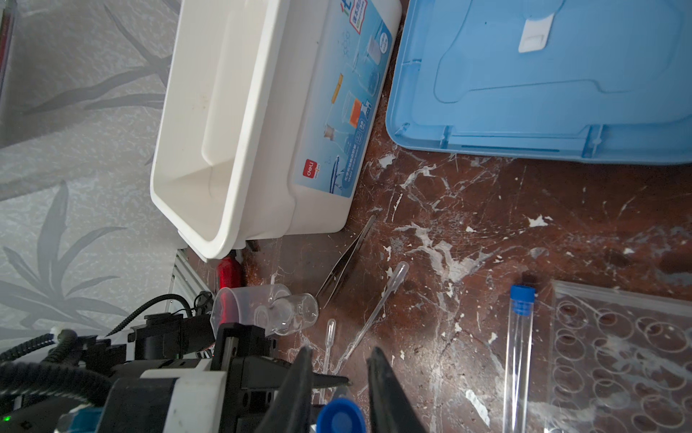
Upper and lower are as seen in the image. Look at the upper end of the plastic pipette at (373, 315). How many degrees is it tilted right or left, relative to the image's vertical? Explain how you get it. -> Ends: upper (407, 263); lower (335, 373)
Result: 33 deg right
